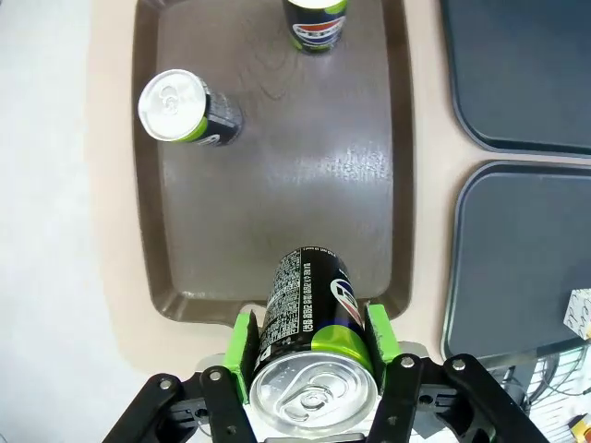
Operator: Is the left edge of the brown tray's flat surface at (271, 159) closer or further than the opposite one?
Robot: further
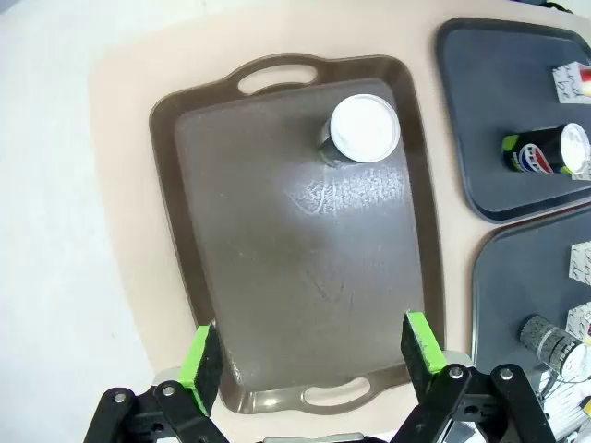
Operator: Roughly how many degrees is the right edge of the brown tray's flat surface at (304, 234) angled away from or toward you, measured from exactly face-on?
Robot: 3° away
